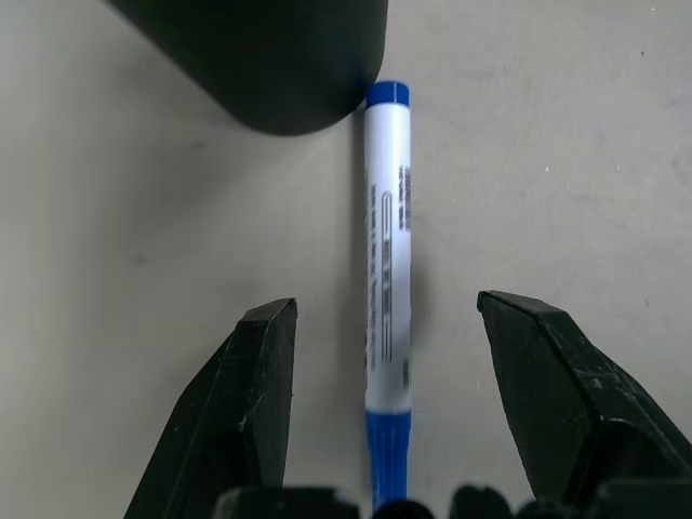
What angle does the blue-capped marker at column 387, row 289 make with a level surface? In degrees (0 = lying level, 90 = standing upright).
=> 1°
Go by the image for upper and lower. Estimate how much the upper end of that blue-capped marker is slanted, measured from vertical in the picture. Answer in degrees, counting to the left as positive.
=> 0
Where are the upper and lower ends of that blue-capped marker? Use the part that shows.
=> column 386, row 81 and column 387, row 509
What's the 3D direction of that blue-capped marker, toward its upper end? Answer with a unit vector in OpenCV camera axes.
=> (0.00, -1.00, 0.06)
